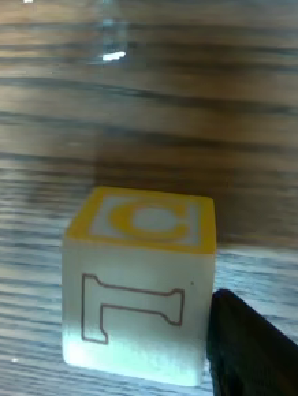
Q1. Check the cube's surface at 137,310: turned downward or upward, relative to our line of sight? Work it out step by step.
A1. Normal (right, down, forward): (-0.10, 0.29, -0.95)
Result: down

